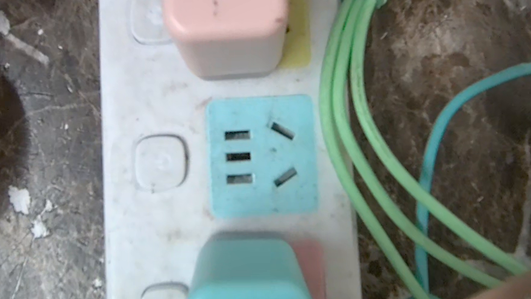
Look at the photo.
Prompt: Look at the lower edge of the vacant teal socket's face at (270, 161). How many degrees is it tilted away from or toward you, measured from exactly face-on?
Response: Away from me by 3°.

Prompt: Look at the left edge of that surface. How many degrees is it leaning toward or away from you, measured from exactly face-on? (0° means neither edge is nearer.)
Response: Toward me by 4°.

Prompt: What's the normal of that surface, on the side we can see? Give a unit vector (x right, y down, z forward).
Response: [0.06, 0.02, -1.00]

